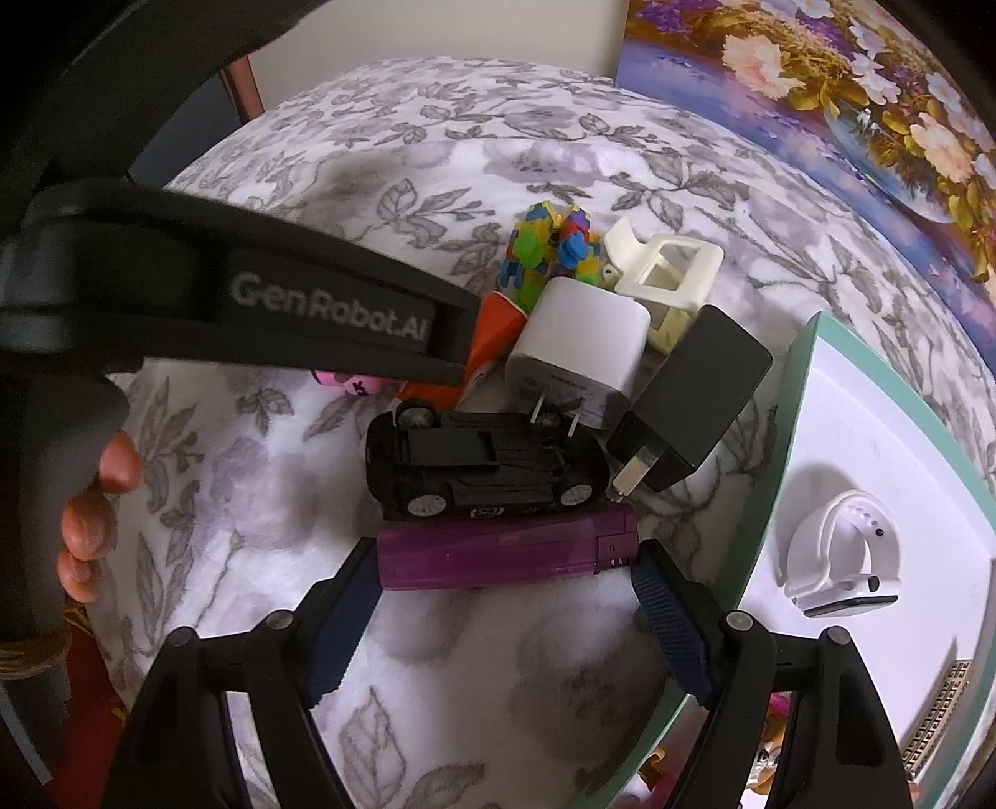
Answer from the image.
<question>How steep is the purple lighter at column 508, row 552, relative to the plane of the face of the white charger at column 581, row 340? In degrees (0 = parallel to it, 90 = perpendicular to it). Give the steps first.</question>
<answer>Ends: right column 638, row 535; left column 377, row 560
Axis, left to right (right, down, forward): x=1.00, y=-0.09, z=0.02
Other normal: x=-0.03, y=-0.49, z=-0.87
Result: 0 deg.</answer>
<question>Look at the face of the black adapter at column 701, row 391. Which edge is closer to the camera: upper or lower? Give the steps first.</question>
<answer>Normal (right, down, forward): x=-0.12, y=-0.34, z=-0.93
Result: The lower edge.</answer>
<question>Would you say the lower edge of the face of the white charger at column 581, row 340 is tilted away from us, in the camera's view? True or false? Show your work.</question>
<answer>Normal (right, down, forward): x=-0.03, y=-0.49, z=-0.87
Result: False.</answer>
